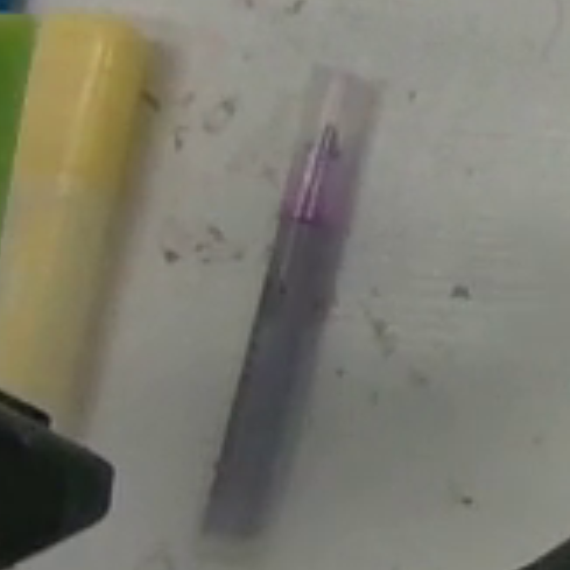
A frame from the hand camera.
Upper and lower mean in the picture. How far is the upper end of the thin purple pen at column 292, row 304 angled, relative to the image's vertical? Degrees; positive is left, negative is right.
-14

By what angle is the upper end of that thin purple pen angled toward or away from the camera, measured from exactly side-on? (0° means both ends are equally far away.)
1 deg away

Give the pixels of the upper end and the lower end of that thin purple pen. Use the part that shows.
column 350, row 73 and column 234, row 542

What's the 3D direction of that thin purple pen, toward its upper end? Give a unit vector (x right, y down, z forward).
[0.22, -0.97, 0.03]

